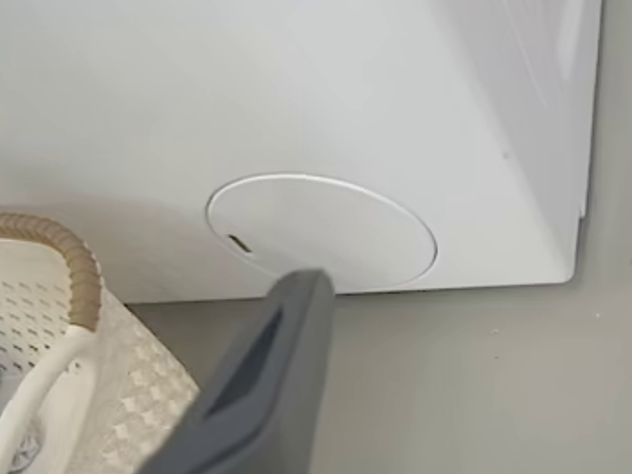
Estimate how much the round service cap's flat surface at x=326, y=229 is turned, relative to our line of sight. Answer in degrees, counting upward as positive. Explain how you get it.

Normal (right, down, forward): x=-0.20, y=0.87, z=-0.46
Result: -62

